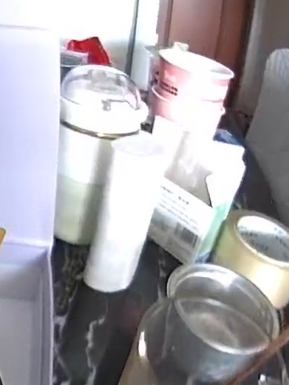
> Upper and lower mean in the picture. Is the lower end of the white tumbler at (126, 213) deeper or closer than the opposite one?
deeper
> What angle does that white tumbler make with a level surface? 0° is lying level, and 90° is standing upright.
89 deg
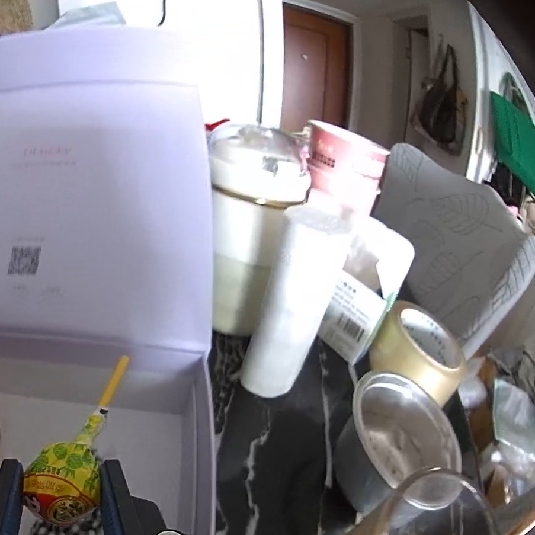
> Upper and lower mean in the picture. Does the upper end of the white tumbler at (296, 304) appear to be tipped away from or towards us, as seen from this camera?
towards us
